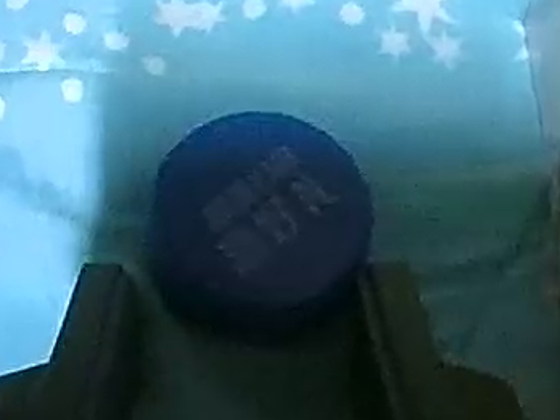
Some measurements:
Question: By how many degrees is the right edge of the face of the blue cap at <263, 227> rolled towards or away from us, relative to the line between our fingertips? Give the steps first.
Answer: Normal (right, down, forward): (0.05, -0.41, -0.91)
Line between the fingertips: (1.00, 0.00, 0.04)
Result: 1° away from us

